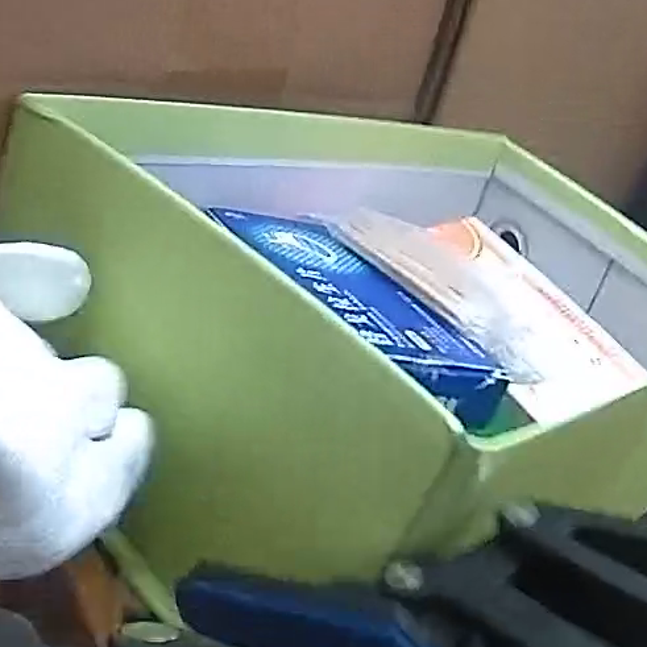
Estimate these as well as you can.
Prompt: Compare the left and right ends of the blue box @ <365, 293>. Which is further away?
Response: Left.

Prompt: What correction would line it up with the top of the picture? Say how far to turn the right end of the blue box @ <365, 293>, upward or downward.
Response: Turn it 37° up.

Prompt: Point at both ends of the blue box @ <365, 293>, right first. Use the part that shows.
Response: <503, 401> and <222, 191>

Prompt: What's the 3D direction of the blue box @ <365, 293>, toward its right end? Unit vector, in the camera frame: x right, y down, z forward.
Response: x=0.67, y=0.51, z=-0.54

